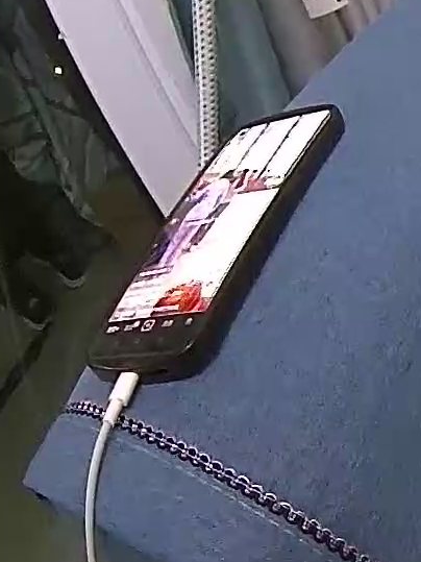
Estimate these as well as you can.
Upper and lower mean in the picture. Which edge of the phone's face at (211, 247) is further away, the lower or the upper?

Upper.

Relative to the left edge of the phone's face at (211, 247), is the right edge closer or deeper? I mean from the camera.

Closer.

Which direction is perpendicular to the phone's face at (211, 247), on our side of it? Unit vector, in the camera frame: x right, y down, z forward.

x=-0.51, y=-0.70, z=-0.49

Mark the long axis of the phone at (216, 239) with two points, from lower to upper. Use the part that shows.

(127, 393) and (321, 95)

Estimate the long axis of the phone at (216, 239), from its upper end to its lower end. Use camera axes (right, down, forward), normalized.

x=-0.47, y=0.71, z=-0.52

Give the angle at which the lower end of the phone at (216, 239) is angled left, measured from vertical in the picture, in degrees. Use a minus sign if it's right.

33

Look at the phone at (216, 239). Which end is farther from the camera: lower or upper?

Upper.

